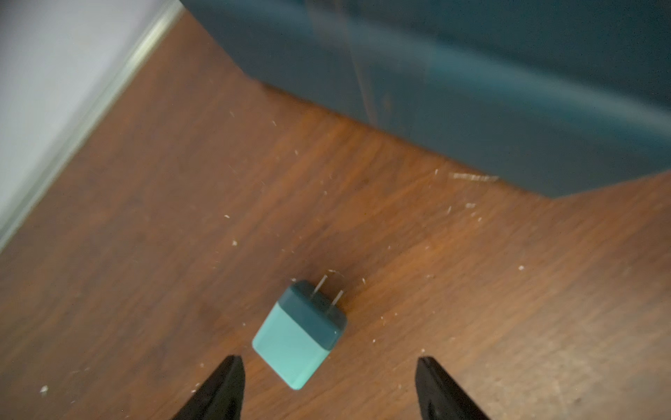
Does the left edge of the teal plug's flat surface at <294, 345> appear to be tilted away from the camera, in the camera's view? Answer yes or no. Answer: yes
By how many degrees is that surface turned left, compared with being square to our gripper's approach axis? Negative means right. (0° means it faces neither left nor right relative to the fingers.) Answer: 14
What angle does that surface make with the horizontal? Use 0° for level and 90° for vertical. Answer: 1°
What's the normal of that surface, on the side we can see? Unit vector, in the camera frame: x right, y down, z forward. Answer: x=-0.20, y=-0.09, z=-0.97
